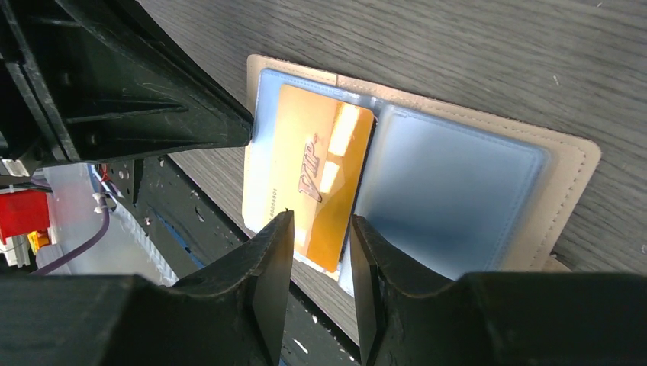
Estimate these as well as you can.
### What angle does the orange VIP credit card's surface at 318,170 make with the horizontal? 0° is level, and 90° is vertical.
1°.

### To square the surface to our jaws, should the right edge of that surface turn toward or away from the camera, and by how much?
Turn it away from the camera by 39°.

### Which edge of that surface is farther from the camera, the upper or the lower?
The lower edge.

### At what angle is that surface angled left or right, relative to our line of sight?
Left by 40°.

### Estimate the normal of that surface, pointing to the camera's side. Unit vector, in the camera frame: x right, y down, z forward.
x=-0.63, y=0.18, z=-0.75

